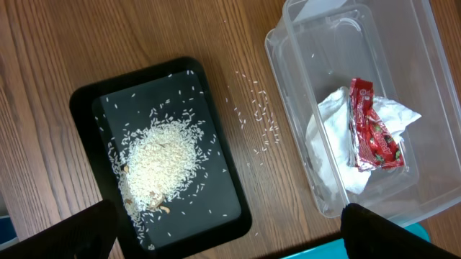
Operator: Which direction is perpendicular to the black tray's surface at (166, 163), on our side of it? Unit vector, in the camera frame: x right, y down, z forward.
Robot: [0.11, 0.02, -0.99]
